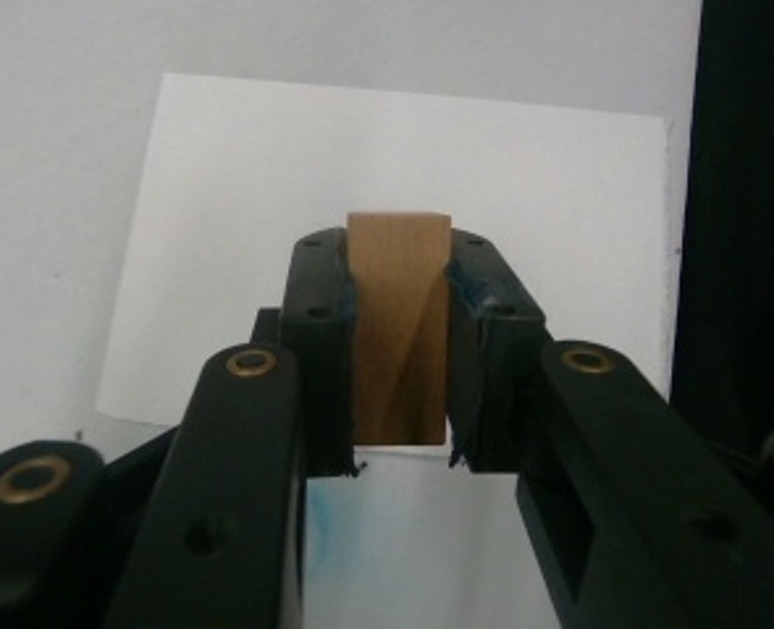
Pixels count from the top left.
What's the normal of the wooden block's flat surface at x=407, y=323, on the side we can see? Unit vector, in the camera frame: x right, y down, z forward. x=0.09, y=0.20, z=-0.98
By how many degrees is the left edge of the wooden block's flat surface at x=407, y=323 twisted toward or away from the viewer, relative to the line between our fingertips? Toward by 2°.
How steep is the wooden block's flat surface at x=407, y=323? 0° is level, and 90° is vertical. 23°.
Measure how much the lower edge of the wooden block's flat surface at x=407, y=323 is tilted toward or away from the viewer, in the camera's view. Away by 13°.
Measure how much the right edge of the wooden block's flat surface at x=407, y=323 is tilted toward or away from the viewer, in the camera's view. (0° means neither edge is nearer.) Away by 7°.
